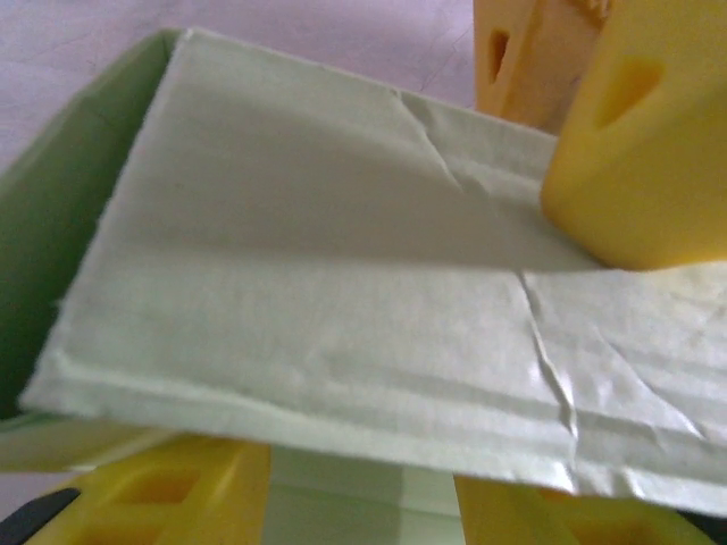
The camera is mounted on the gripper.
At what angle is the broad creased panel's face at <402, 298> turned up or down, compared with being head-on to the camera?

25 degrees up

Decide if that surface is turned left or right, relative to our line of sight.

right

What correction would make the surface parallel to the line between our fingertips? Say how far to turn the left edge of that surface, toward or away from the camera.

turn it 15 degrees away from the camera

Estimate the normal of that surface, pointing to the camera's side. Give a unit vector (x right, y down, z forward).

x=0.26, y=-0.44, z=-0.86

